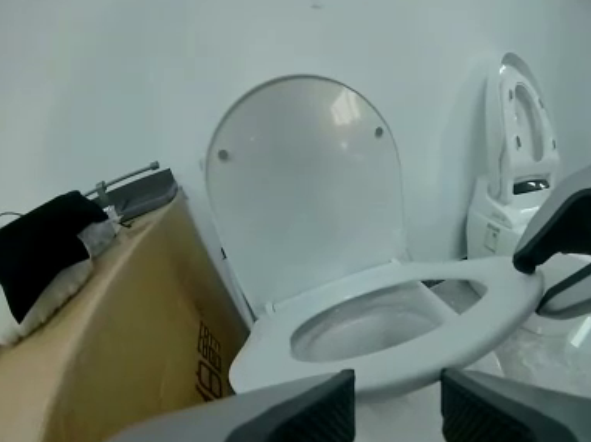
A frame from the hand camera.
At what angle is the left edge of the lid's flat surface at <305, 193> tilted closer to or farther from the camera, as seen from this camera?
11 degrees closer

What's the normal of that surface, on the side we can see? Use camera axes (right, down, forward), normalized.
[0.16, 0.22, -0.96]

